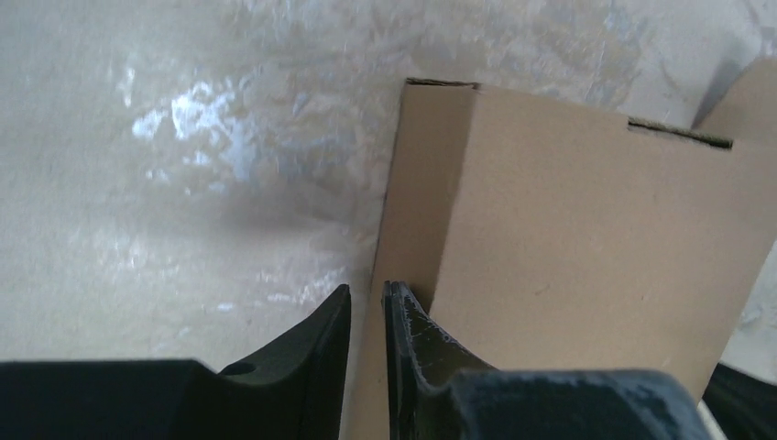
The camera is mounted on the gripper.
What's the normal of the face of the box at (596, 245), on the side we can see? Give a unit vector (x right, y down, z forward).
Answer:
x=0.28, y=0.26, z=-0.93
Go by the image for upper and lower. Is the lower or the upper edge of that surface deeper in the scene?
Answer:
The lower edge.
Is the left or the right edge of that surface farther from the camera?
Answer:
The right edge.
